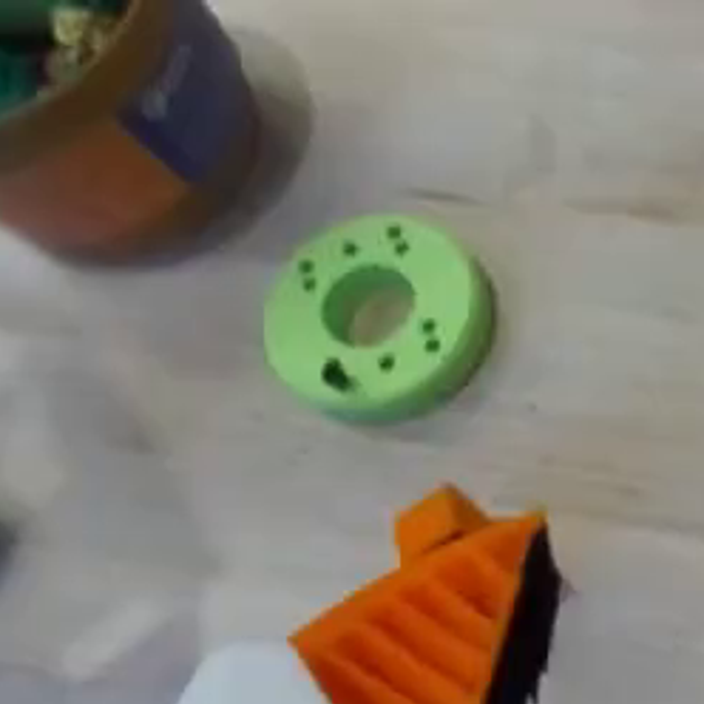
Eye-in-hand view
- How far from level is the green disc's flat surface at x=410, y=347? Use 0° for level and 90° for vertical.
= 0 deg
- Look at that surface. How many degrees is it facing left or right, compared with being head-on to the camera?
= 25 deg left
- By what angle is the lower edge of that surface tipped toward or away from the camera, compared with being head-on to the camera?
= 28 deg toward
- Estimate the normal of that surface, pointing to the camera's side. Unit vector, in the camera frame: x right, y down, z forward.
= [-0.42, -0.43, -0.80]
